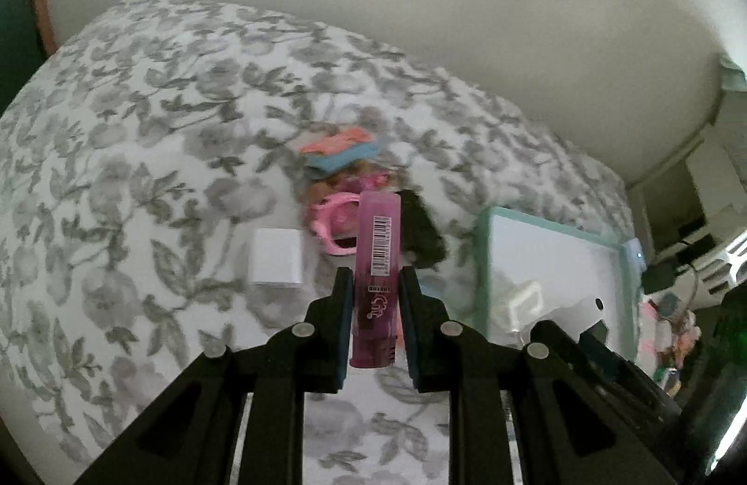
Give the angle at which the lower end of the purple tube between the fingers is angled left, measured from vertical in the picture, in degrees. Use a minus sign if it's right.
2

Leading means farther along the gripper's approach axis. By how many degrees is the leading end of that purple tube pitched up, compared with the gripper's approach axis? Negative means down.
64

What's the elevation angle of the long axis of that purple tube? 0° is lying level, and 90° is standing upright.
17 deg

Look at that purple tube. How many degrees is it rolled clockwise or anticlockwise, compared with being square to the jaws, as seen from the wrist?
2 deg clockwise

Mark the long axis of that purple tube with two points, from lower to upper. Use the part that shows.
<374, 368> and <380, 191>

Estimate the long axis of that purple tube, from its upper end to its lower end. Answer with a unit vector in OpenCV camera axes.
(-0.03, 1.00, -0.05)

